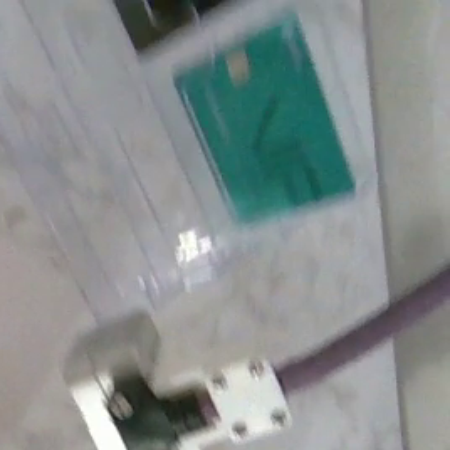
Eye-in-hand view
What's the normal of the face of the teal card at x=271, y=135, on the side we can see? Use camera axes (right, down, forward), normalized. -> x=-0.36, y=0.40, z=-0.84
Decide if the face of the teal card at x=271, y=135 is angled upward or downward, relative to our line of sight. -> downward
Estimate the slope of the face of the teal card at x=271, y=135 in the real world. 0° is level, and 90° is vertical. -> 88°
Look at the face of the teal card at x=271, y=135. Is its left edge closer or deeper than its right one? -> deeper
